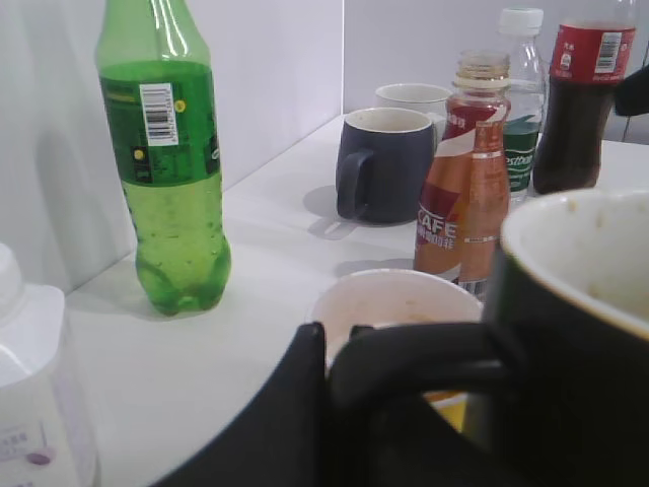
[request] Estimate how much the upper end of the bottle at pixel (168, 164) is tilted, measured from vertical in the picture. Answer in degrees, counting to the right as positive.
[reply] -7
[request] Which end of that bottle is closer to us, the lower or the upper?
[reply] Upper
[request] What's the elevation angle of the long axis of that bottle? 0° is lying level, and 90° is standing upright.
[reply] 86 degrees
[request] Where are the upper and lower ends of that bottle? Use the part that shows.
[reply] (148, 0) and (186, 312)
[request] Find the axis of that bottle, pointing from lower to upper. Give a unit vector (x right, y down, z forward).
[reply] (0.01, -0.91, -0.42)
